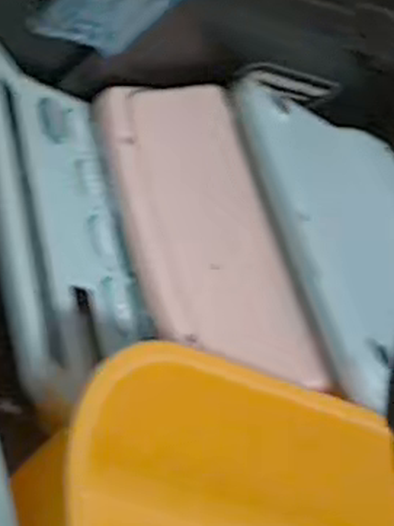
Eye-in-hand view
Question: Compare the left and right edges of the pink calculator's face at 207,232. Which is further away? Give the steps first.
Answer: Normal (right, down, forward): (0.33, -0.39, -0.86)
Result: right

